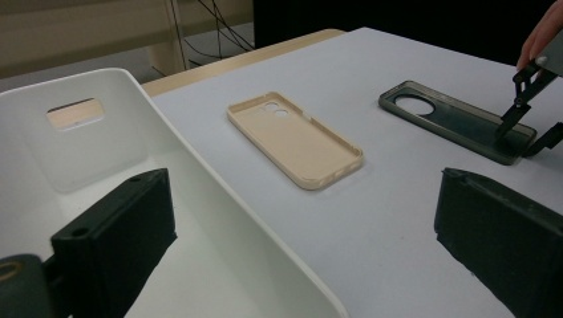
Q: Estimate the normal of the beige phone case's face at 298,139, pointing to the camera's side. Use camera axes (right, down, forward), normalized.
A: x=0.01, y=-0.76, z=-0.65
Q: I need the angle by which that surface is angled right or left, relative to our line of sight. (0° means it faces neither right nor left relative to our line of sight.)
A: 5° right
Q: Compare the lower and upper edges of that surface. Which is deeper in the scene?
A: upper
